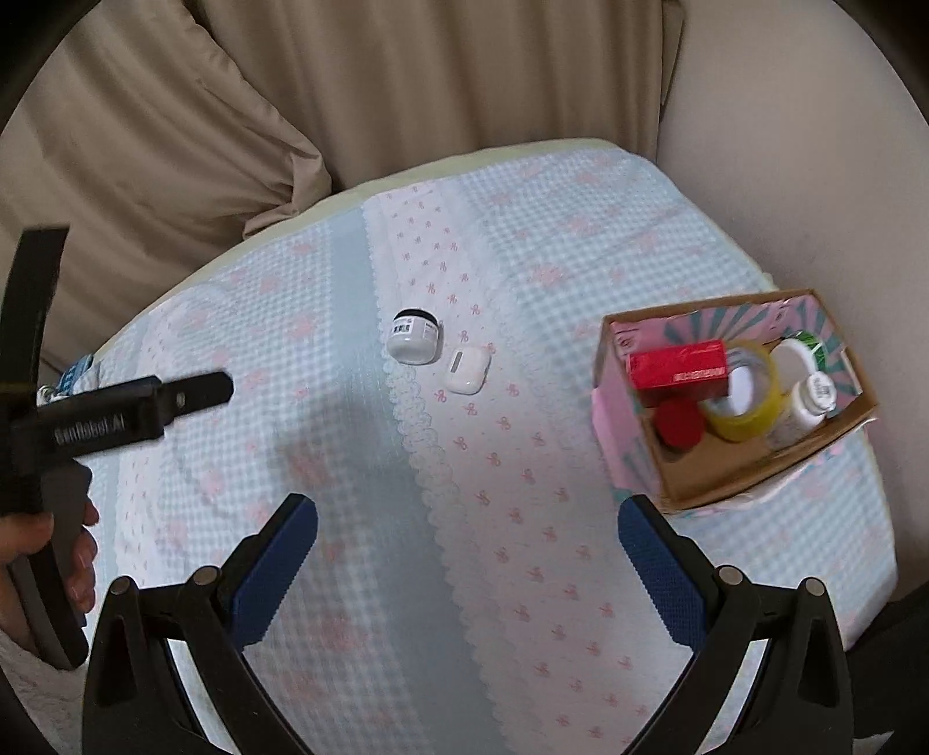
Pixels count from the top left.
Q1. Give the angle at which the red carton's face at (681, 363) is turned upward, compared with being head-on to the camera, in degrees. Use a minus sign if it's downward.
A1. 26

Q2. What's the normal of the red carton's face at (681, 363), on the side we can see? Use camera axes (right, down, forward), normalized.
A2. x=-0.52, y=-0.39, z=-0.75

